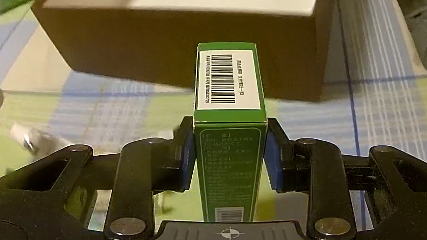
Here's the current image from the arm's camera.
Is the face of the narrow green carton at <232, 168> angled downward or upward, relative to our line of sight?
Down
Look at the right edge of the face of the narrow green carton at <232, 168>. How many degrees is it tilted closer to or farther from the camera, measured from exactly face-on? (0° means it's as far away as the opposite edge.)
0°
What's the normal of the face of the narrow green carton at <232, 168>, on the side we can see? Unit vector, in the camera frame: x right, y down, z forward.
(-0.04, 0.73, -0.68)
